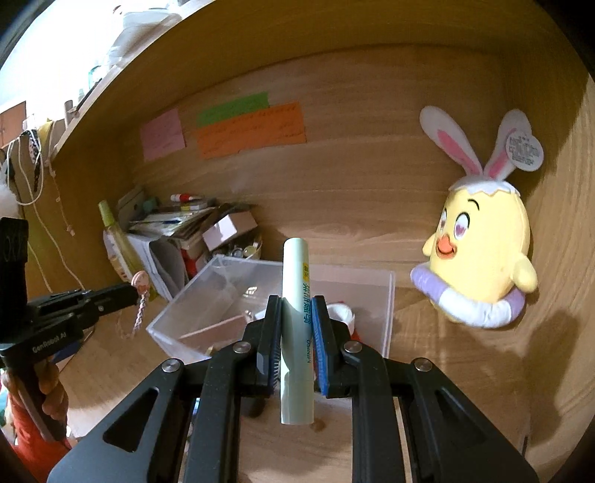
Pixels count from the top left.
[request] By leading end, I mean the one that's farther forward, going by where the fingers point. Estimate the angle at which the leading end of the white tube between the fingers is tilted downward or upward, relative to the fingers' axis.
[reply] upward by 39°
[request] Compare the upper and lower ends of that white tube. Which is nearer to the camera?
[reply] the lower end
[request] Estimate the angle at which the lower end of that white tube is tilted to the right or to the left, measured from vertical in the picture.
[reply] to the left by 1°
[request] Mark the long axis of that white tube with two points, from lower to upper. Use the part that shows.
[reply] column 294, row 424 and column 296, row 238
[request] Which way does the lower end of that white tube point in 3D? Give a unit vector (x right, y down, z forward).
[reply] [0.00, 0.80, -0.61]
